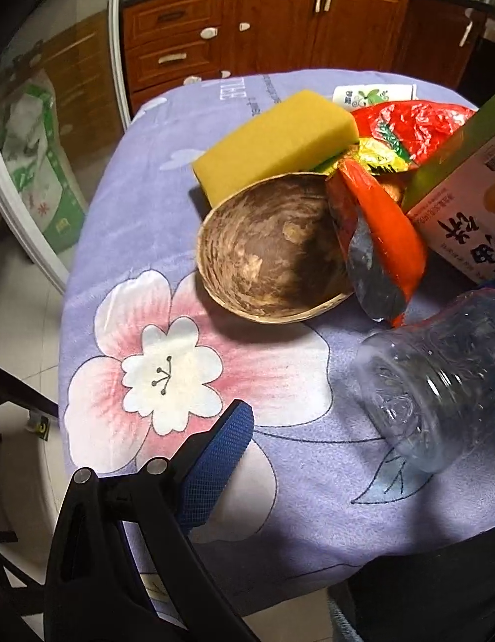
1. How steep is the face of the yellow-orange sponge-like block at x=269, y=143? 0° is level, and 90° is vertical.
23 deg
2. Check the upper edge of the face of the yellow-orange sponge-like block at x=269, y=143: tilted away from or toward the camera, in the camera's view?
Away from the camera
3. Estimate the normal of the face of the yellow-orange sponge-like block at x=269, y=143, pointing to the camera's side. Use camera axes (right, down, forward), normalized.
[-0.45, -0.21, -0.87]
